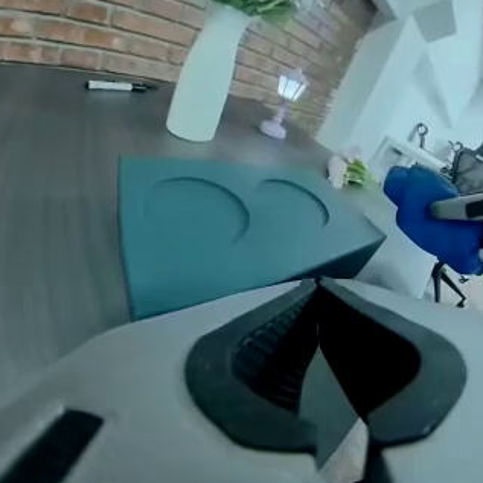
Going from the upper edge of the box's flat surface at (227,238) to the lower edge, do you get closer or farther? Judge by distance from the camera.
Closer
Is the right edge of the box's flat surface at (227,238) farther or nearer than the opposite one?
Farther
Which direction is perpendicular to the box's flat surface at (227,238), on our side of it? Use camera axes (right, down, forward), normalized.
[0.26, -0.66, -0.70]
